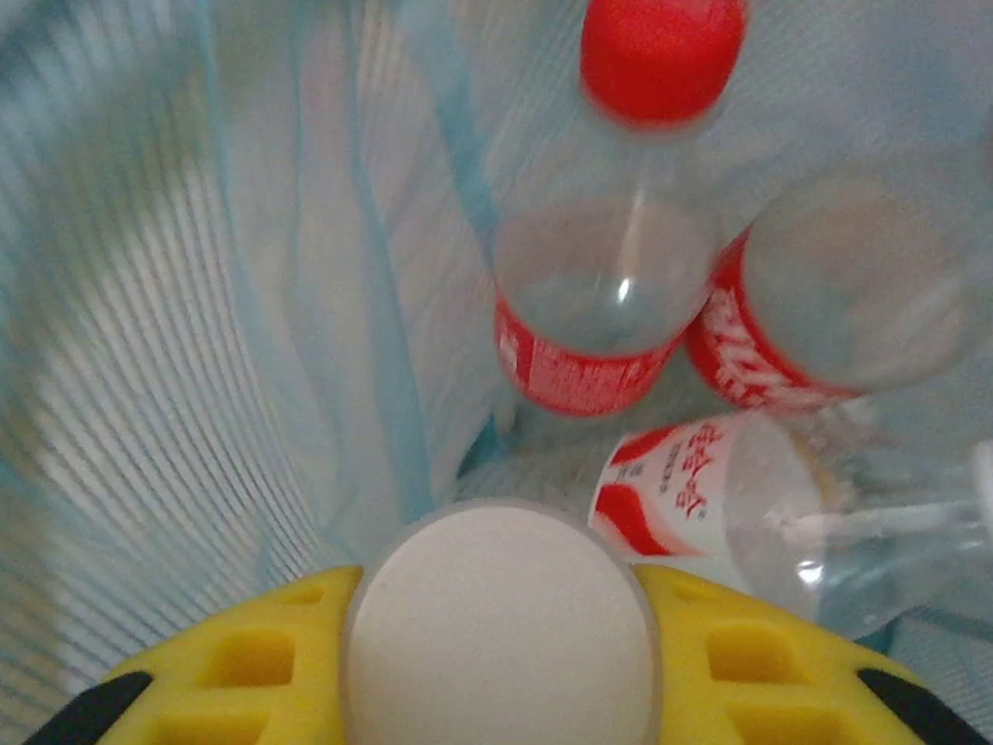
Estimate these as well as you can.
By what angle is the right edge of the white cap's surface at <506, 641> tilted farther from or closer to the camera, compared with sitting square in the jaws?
0 deg
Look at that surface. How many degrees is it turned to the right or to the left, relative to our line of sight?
right by 1 deg
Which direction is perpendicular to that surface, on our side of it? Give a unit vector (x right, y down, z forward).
x=0.00, y=-0.39, z=-0.92
